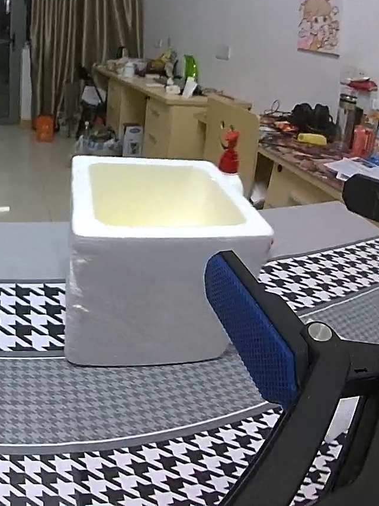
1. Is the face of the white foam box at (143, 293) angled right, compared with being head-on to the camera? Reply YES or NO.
YES
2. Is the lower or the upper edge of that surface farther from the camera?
the lower edge
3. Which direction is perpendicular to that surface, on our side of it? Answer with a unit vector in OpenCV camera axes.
x=0.28, y=0.56, z=-0.78
